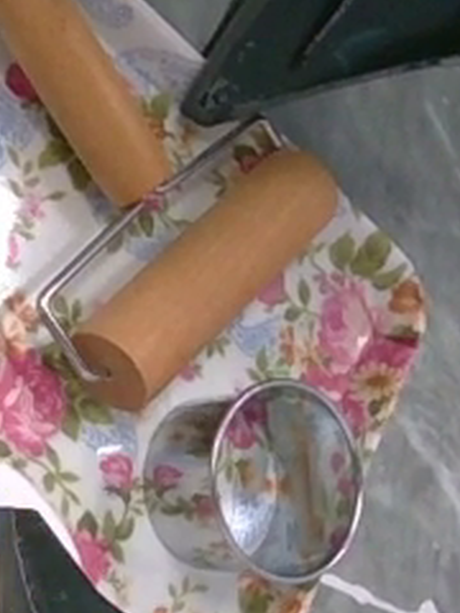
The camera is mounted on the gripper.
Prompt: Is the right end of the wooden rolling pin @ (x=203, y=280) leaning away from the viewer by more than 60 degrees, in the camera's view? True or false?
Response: False

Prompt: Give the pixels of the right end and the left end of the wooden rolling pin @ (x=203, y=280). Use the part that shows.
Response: (x=323, y=165) and (x=89, y=388)

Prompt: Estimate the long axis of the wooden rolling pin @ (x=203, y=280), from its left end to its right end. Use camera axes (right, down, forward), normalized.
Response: (0.55, -0.56, 0.62)

